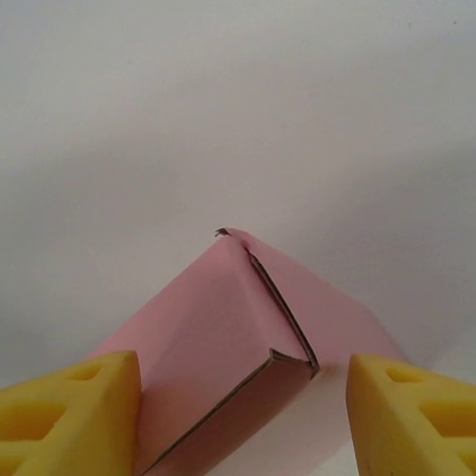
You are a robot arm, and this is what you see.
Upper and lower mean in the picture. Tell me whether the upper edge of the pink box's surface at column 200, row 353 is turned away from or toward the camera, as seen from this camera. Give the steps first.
Normal (right, down, forward): x=-0.60, y=-0.56, z=-0.57
Result: Away from the camera

